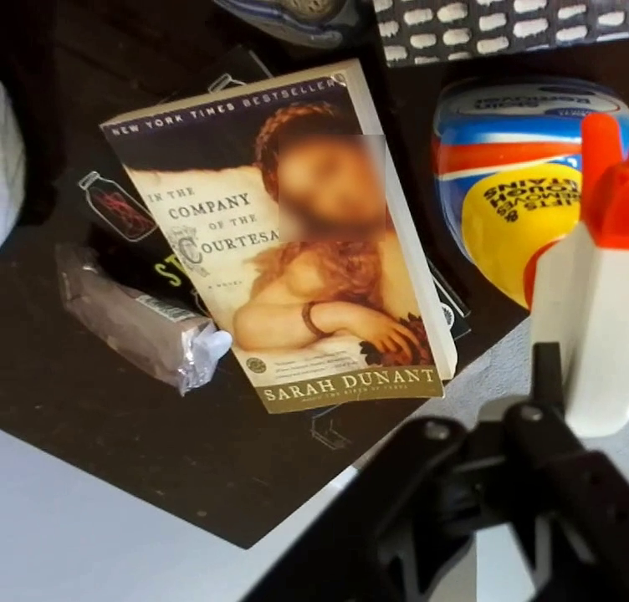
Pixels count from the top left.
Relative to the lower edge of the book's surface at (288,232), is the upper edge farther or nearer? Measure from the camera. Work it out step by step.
Normal (right, down, forward): (-0.26, 0.52, -0.81)
Result: nearer

